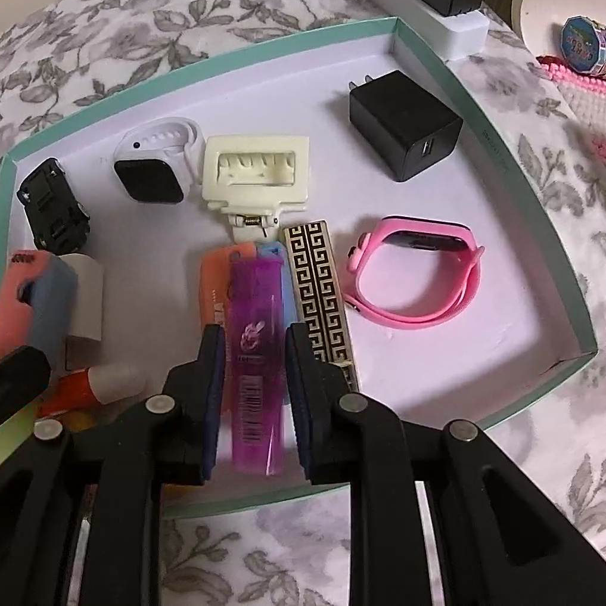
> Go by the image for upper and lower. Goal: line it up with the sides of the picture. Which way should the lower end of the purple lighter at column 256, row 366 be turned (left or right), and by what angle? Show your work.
Ends: lower column 258, row 475; upper column 253, row 257
Result: Turn it left by 1°
